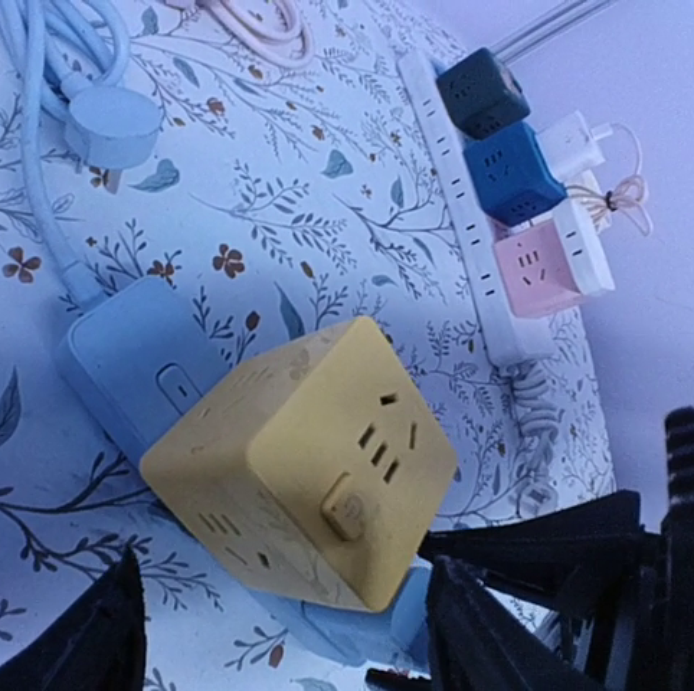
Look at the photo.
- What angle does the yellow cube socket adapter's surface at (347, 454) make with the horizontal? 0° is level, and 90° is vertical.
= 0°
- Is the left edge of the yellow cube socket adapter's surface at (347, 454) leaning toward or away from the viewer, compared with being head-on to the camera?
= Toward
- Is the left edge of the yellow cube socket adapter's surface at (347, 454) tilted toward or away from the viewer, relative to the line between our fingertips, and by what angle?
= 39° toward
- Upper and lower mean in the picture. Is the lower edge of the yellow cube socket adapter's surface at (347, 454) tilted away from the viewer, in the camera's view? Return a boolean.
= False
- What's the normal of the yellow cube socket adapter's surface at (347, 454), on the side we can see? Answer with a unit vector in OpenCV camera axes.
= (0.71, -0.26, -0.66)
